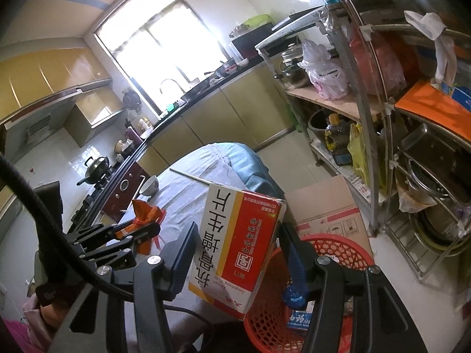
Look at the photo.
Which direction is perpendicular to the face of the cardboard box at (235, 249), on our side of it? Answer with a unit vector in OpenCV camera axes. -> (-0.45, -0.13, -0.88)
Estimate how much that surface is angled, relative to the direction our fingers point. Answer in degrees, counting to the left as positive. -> 29
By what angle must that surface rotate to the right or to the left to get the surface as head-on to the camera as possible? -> turn it 28° right
